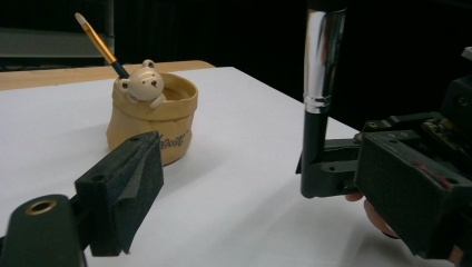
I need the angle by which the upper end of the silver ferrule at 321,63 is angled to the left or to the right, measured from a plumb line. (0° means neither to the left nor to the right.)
17 deg left
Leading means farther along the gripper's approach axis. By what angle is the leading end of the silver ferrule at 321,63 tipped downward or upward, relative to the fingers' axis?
66 deg down
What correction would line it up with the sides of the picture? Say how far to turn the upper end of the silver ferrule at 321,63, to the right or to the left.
Turn it 6 deg left
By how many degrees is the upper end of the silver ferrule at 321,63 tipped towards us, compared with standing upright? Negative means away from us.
18
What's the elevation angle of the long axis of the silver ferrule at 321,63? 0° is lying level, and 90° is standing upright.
66 deg
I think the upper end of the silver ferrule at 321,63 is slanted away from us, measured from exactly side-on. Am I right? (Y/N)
N
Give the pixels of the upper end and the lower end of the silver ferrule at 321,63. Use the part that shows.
327,9 and 315,112
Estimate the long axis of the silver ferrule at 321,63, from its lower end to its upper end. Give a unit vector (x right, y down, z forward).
(-0.12, -0.75, -0.65)
